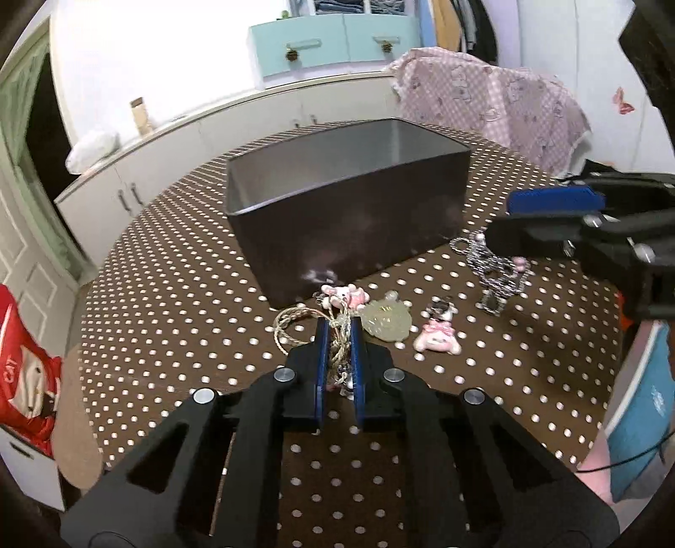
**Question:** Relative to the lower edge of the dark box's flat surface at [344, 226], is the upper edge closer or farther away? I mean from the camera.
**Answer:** closer

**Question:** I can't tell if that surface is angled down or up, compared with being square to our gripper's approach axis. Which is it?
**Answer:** down

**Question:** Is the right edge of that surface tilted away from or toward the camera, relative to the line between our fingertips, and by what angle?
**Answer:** 21 deg away

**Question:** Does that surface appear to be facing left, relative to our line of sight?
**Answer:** no

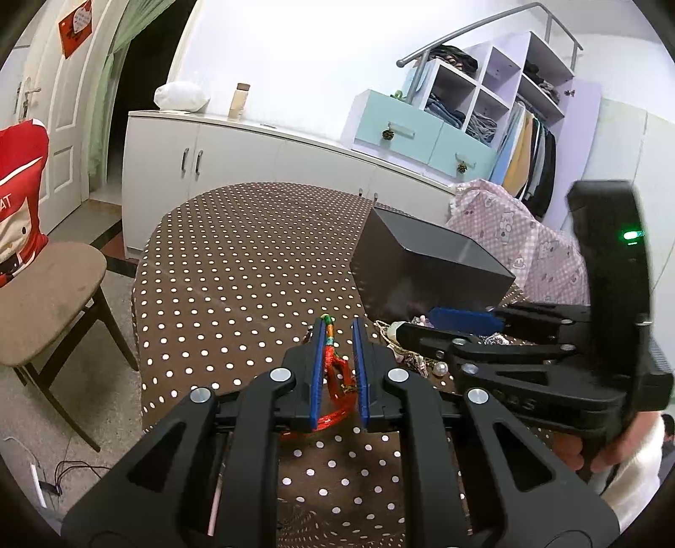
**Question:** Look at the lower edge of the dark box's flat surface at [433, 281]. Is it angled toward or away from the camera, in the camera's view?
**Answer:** away

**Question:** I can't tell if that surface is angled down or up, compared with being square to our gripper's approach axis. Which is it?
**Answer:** down

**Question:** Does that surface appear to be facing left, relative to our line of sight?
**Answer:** no

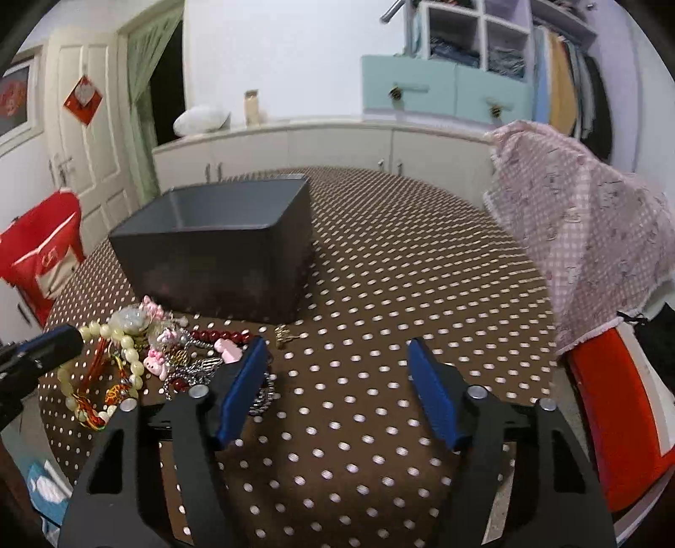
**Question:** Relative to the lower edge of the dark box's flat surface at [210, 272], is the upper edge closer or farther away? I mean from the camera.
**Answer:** closer

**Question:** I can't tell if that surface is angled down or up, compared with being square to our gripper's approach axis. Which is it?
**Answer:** down

